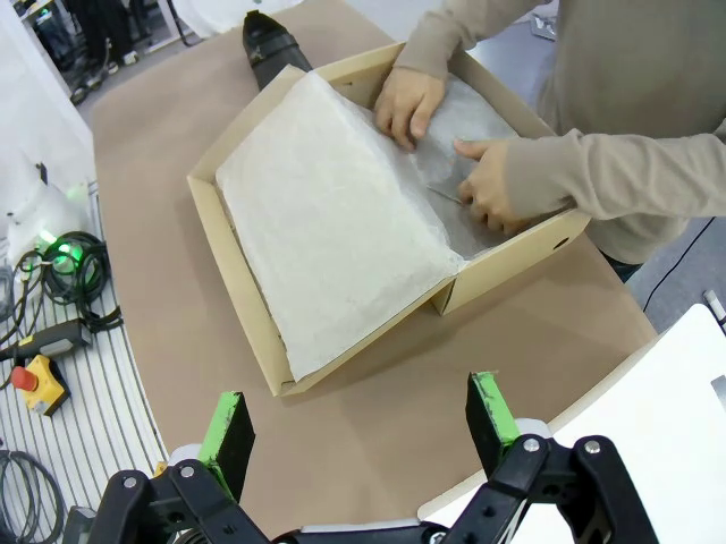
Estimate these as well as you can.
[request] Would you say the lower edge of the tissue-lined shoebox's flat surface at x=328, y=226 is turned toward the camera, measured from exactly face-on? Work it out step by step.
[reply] Normal (right, down, forward): (-0.55, -0.09, -0.83)
Result: yes
